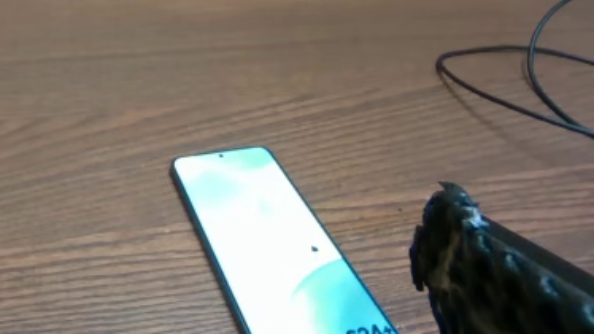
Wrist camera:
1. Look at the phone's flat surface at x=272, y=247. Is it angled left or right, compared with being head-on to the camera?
right
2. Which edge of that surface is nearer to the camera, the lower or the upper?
the lower edge
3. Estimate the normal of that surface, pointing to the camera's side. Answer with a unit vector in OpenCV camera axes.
[0.24, -0.74, -0.63]
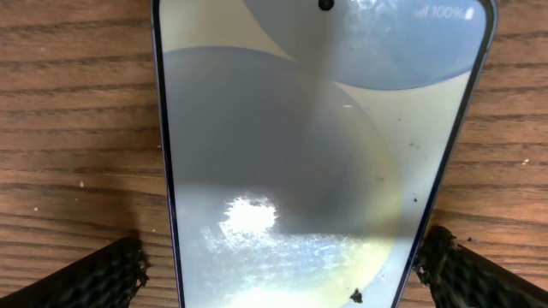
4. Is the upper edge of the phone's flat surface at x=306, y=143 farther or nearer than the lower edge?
nearer
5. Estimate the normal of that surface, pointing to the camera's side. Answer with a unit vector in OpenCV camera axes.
[0.00, 0.39, -0.92]
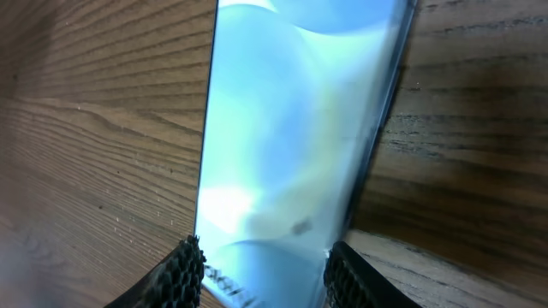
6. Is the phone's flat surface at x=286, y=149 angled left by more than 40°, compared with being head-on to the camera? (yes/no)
no
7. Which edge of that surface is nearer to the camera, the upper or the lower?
the upper edge
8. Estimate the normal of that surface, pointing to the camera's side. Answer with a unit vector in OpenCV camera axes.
[-0.48, 0.15, -0.86]
